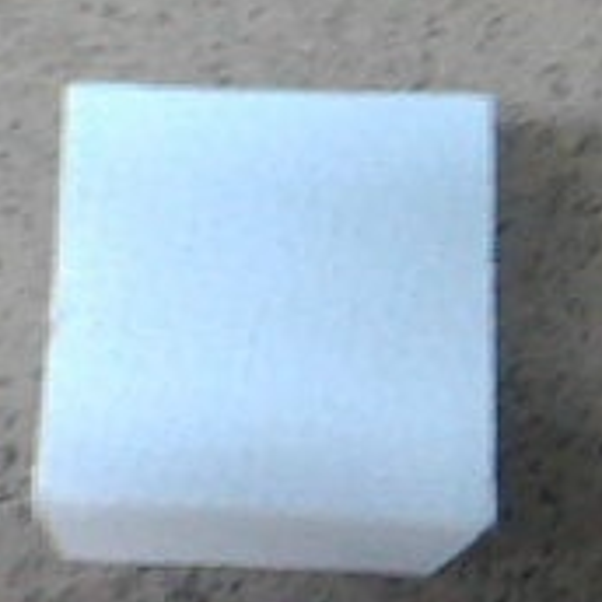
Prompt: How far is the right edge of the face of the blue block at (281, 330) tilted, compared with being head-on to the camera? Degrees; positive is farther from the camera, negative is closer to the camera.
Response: 4

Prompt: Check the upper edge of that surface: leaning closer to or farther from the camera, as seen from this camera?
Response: farther

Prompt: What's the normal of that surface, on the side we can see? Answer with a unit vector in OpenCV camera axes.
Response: [0.08, -0.28, -0.96]

